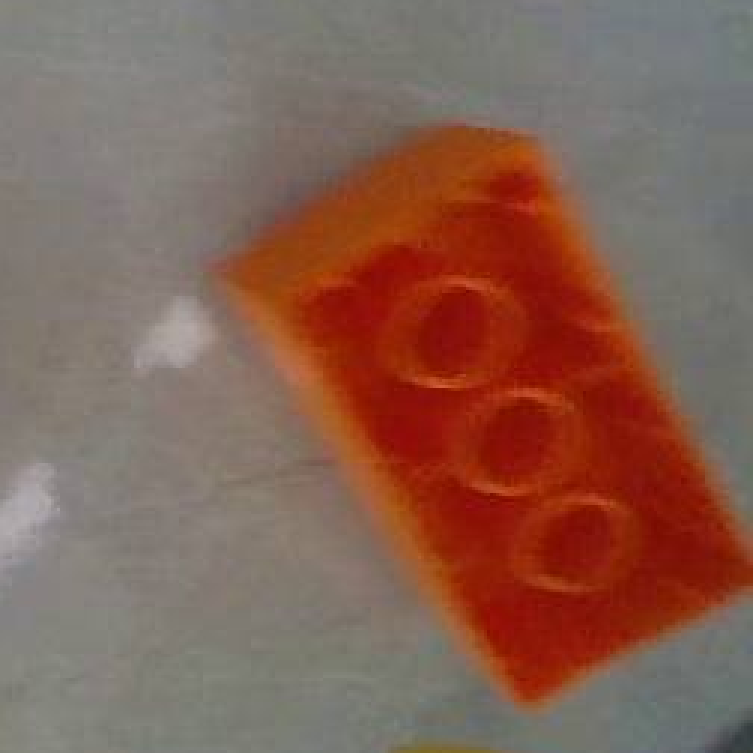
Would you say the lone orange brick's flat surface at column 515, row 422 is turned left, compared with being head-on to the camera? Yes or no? No
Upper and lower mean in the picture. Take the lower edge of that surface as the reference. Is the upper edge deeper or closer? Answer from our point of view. Closer
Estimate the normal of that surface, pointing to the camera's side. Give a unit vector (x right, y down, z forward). [0.43, 0.24, -0.87]
